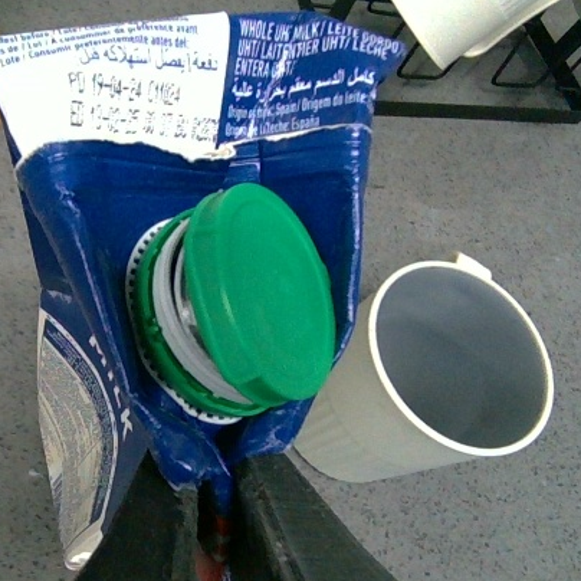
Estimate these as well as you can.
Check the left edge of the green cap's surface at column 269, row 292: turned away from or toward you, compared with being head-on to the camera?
Toward.
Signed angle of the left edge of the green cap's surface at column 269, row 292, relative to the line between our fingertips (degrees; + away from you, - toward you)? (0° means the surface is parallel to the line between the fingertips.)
-37
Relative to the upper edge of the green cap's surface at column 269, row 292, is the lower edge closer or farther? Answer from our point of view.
Closer.
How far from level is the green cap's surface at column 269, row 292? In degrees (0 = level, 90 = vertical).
28°.
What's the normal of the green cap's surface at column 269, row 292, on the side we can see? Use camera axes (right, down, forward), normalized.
x=0.78, y=-0.27, z=-0.56
